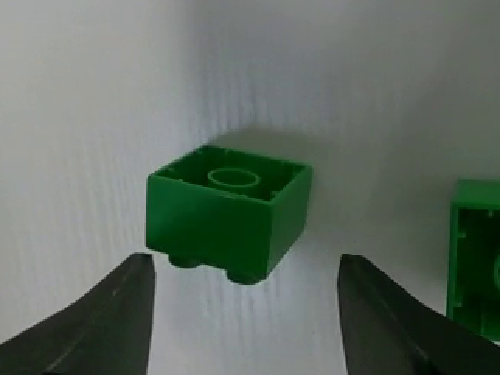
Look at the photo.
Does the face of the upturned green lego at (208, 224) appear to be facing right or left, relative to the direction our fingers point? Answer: left
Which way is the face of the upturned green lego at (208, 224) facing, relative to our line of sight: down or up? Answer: down
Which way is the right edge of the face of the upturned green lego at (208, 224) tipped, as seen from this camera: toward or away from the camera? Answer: toward
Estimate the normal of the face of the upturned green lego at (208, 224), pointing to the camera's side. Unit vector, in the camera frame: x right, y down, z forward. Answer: x=-0.35, y=0.25, z=-0.90
